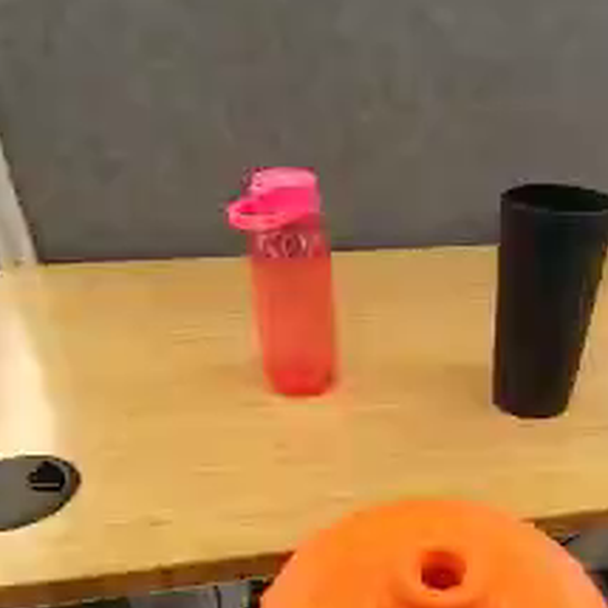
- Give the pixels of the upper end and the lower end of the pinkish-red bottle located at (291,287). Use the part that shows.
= (275,168) and (305,394)
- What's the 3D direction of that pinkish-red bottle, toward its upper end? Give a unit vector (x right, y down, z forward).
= x=-0.09, y=-0.92, z=-0.37
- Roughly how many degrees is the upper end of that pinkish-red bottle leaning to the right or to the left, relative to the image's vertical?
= to the left by 8°
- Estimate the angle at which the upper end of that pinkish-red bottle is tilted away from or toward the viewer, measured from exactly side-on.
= toward the viewer by 21°
